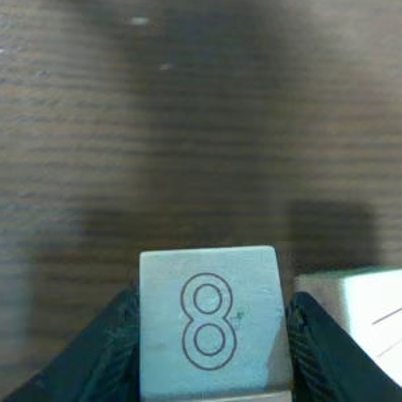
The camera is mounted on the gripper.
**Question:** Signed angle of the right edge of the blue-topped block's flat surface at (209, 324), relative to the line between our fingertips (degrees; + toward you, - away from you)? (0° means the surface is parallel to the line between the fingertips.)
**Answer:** -6

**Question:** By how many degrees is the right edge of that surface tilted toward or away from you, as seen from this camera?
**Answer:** 6 degrees away

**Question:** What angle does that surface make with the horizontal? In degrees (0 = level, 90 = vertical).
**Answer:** 16 degrees

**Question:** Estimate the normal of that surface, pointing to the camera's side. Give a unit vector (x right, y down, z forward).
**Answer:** [0.08, -0.39, -0.92]

